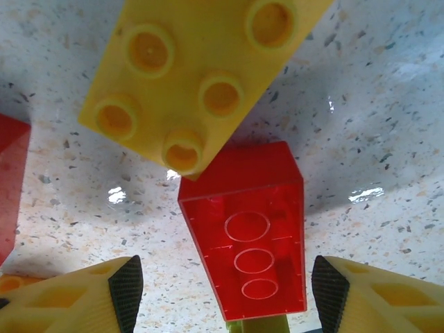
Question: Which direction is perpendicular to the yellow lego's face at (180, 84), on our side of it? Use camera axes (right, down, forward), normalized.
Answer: (0.04, 0.54, -0.84)

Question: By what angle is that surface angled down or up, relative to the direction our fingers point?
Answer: 7 degrees down

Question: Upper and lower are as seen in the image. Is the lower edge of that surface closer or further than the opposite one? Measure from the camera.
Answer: Further

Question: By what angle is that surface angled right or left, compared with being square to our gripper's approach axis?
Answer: 2 degrees right

